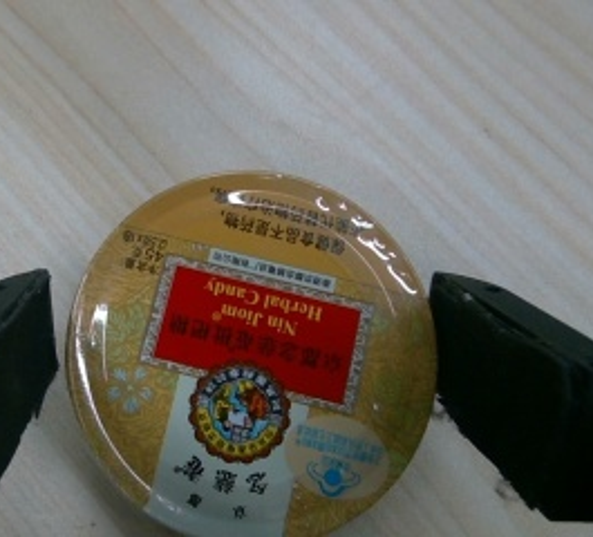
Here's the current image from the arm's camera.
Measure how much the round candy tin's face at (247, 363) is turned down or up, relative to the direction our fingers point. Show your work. Normal (right, down, forward): (0.21, -0.15, -0.97)
Fingers: (-0.20, -0.31, 0.93)
Result: Up by 27 deg.
